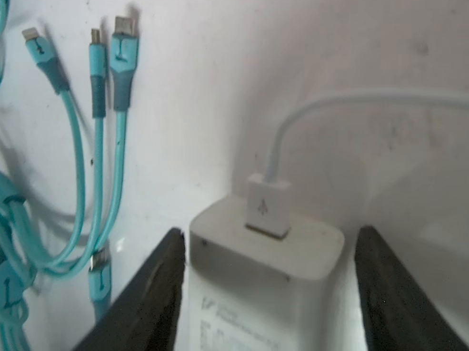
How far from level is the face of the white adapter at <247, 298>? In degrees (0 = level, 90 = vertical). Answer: 2 deg.
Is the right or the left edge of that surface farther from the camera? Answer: The left edge.
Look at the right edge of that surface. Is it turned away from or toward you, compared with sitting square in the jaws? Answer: Toward me.
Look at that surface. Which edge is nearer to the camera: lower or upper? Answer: The upper edge.
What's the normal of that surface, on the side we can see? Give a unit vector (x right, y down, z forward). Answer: [-0.53, 0.35, -0.77]
